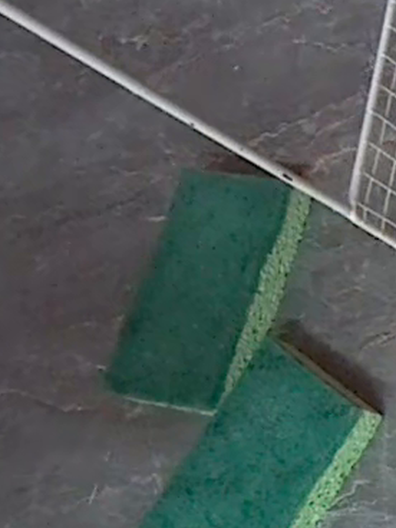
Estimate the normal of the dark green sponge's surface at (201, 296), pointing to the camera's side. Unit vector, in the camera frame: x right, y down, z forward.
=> [-0.65, -0.32, -0.69]
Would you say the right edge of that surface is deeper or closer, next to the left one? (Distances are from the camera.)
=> closer
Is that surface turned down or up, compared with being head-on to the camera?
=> up
